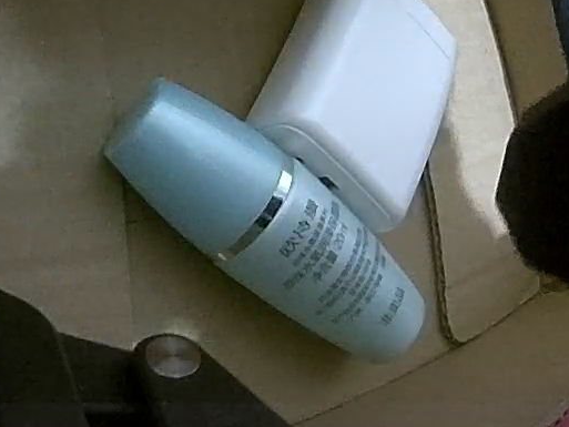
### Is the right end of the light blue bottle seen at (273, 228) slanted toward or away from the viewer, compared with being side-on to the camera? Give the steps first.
Ends: right (410, 346); left (128, 111)
Axis, left to right (right, down, forward): (0.71, 0.57, 0.43)
Result: away

